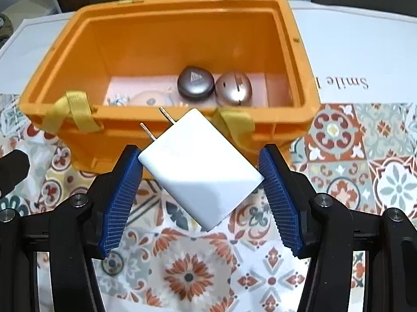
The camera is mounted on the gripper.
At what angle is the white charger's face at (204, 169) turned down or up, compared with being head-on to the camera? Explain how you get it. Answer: Normal (right, down, forward): [-0.02, -0.16, -0.99]
Result: up by 6°
